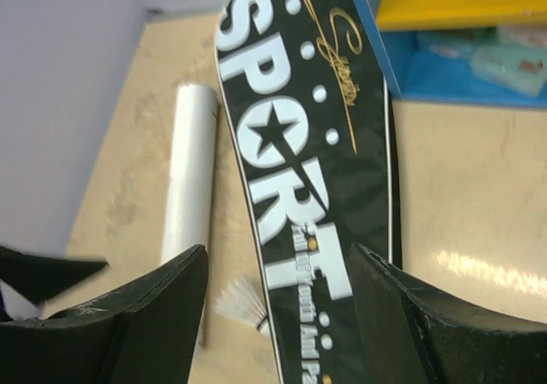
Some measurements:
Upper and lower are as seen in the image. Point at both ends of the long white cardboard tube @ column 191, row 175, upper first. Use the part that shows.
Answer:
column 198, row 84 and column 185, row 263
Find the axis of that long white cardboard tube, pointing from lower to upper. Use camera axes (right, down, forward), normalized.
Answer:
(0.00, -0.95, 0.31)
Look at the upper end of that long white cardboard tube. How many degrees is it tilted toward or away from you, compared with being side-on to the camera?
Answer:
Away by 21 degrees
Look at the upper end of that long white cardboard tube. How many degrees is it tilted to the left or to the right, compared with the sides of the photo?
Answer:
Right by 4 degrees
